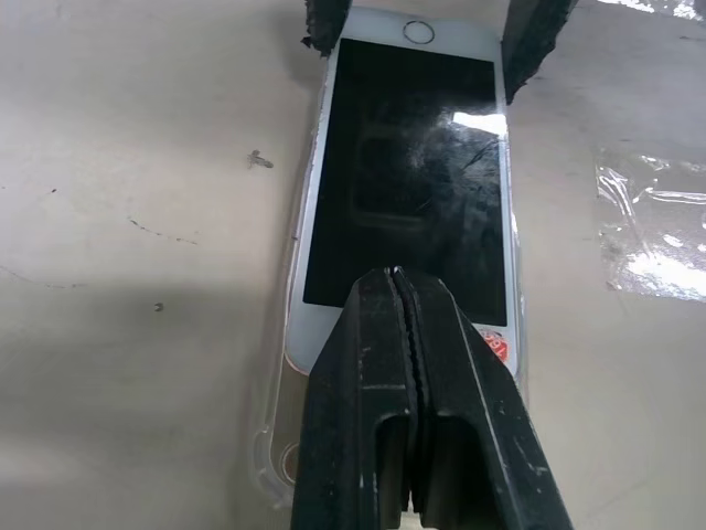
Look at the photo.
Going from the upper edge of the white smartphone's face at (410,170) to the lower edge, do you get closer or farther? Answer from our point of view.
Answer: Closer.
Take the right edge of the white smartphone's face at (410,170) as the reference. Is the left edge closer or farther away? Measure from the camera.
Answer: Closer.
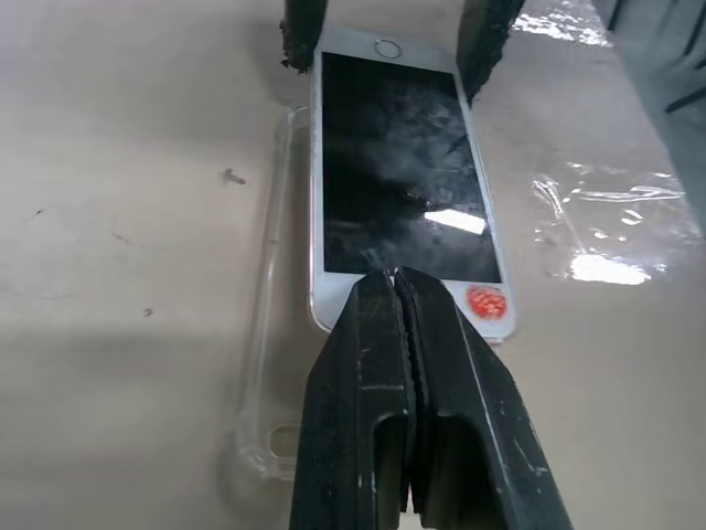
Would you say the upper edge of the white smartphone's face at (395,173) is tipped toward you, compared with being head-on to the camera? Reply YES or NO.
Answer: NO
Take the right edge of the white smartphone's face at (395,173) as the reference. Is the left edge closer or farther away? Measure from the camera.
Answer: Closer.
